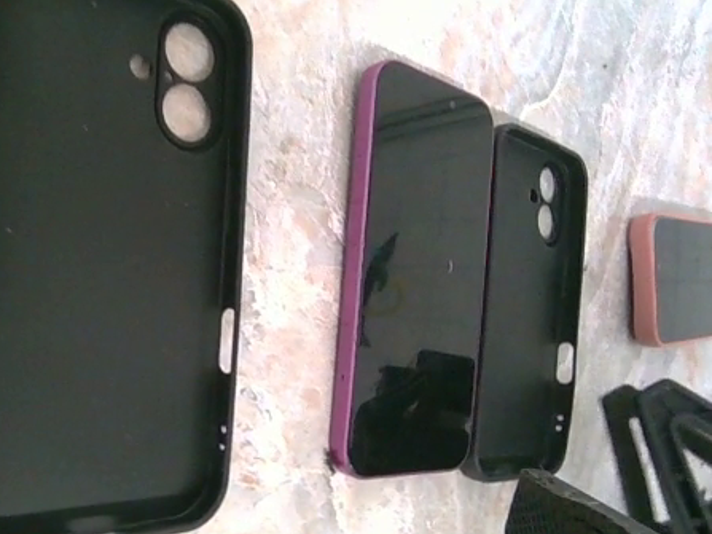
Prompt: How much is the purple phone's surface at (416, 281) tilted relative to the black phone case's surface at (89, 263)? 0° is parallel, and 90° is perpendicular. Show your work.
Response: Normal (right, down, forward): (0.72, -0.01, -0.69)
Other normal: (0.75, -0.03, -0.66)
Result: 3°.

